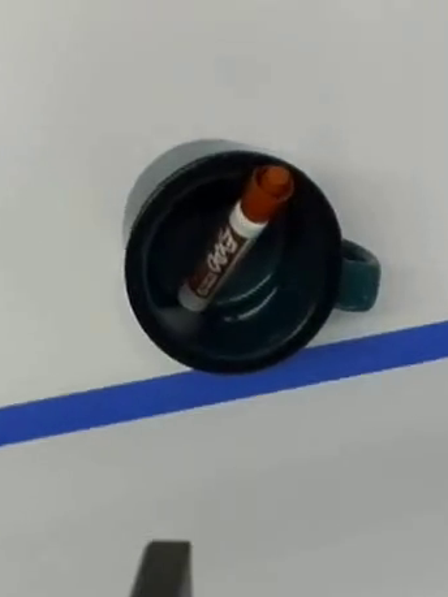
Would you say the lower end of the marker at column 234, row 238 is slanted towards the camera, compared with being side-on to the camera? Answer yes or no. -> No.
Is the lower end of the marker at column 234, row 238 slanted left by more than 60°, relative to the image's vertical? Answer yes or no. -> No.
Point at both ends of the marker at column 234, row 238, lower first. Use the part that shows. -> column 185, row 308 and column 284, row 166
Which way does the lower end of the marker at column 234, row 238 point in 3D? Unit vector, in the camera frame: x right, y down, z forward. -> [-0.38, 0.49, 0.78]
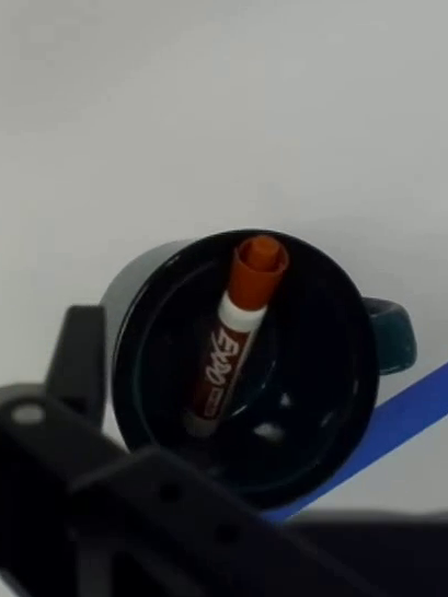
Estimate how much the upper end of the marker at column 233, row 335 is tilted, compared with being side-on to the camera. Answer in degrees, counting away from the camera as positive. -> -49
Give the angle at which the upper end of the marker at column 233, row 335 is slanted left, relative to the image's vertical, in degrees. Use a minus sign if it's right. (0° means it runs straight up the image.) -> -20
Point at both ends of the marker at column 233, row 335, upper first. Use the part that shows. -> column 270, row 235 and column 195, row 437
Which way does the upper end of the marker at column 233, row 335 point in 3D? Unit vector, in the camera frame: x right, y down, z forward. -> [0.23, -0.66, -0.71]
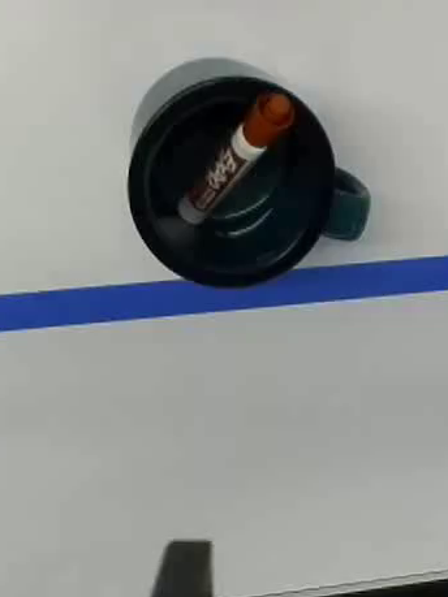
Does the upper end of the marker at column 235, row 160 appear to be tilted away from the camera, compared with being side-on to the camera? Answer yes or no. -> No.
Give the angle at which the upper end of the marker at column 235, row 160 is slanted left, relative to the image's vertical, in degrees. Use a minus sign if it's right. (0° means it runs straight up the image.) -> -39
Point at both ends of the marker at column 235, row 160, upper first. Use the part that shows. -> column 287, row 96 and column 185, row 221
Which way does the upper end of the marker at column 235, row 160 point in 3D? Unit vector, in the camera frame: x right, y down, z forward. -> [0.41, -0.38, -0.83]
